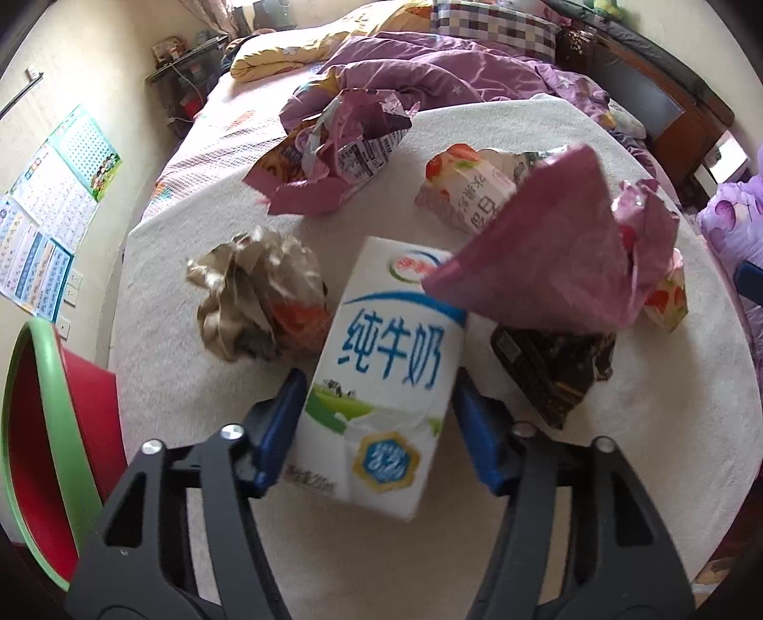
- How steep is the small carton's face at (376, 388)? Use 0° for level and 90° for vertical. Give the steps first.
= Normal (right, down, forward): (-0.10, -0.33, -0.94)
Up: (-0.06, -0.39, -0.92)
Result: 4 deg
